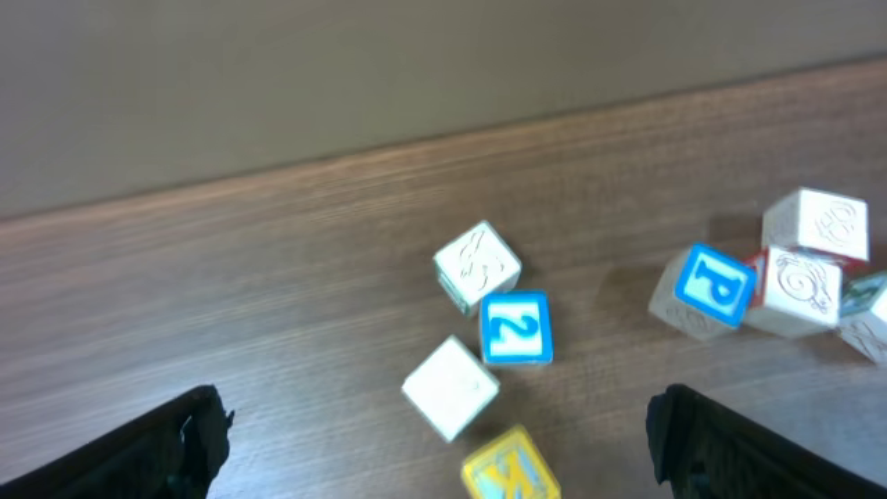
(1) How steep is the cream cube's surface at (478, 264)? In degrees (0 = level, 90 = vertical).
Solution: 1°.
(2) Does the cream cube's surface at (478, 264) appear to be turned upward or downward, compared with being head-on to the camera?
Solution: Upward.
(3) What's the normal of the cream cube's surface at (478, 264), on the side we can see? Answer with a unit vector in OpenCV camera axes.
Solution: [-0.06, -0.36, -0.93]
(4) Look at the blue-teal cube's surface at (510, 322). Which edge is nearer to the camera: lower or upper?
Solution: The lower edge.
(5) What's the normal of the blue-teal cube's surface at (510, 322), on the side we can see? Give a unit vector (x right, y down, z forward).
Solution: [-0.11, -0.33, -0.94]
